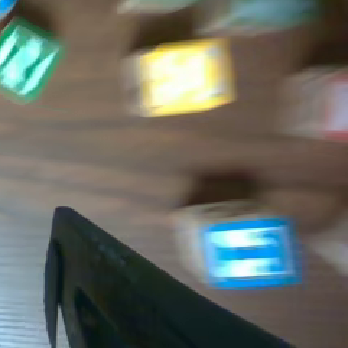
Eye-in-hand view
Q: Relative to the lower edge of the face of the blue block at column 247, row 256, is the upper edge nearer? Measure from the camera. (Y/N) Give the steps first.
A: Normal (right, down, forward): x=0.32, y=0.21, z=-0.92
Result: Y
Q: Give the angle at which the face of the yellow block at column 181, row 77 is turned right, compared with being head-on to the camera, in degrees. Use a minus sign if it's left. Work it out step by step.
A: Normal (right, down, forward): x=0.33, y=0.21, z=-0.92
Result: 21
